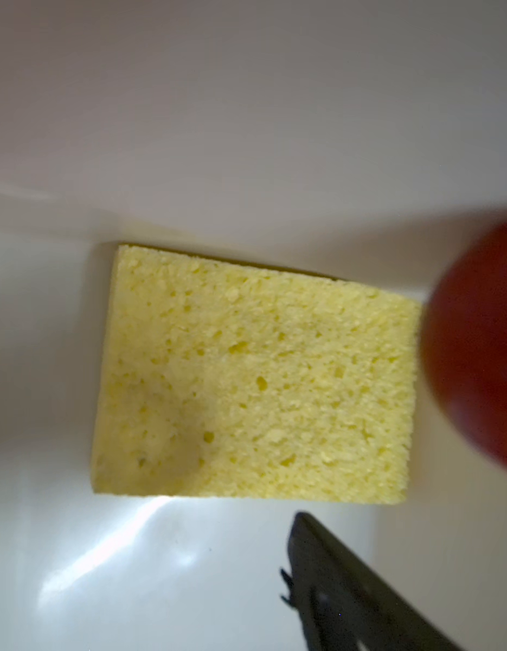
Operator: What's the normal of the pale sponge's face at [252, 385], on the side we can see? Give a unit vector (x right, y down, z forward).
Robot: [0.48, 0.00, -0.88]
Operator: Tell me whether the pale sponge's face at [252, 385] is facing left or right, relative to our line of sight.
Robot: Right
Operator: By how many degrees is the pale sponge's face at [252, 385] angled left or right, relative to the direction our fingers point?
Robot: Right by 10°
